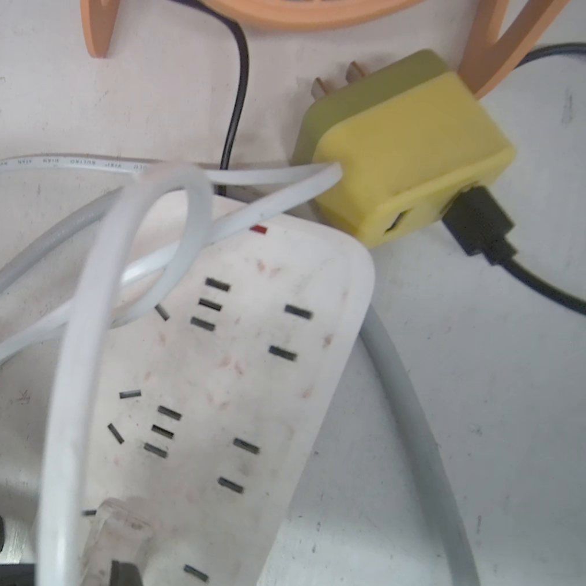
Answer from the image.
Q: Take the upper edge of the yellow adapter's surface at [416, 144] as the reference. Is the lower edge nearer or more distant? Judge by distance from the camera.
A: nearer
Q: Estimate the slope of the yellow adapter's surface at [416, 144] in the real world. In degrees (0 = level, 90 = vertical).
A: 4 degrees
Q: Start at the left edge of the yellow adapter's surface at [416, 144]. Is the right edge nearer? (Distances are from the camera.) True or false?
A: false
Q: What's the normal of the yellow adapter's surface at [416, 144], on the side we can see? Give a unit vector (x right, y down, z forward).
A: x=0.31, y=-0.24, z=-0.92
